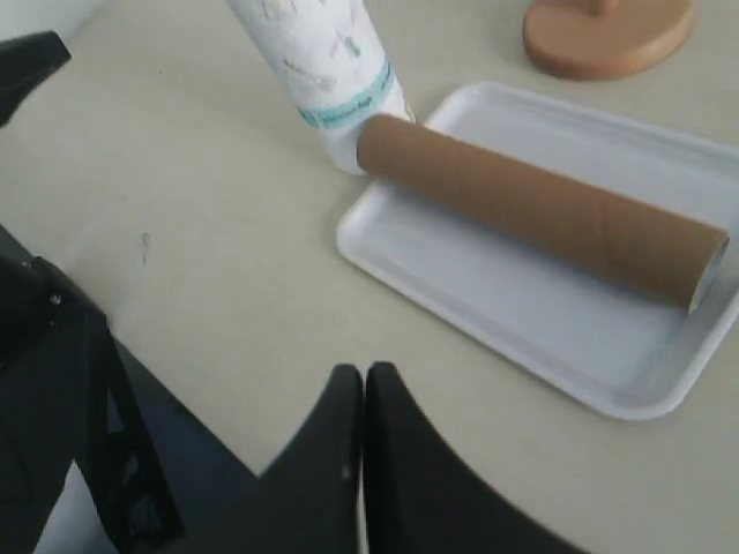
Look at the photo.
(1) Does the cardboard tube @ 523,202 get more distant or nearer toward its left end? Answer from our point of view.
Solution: More distant
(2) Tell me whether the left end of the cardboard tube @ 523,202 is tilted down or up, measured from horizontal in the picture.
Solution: Up
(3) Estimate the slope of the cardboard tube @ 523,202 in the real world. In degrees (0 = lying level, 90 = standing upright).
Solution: 2 degrees
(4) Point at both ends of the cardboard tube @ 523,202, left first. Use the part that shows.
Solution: 360,135 and 713,278
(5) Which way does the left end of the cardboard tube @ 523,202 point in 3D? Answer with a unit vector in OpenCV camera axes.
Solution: (-0.68, -0.42, 0.60)
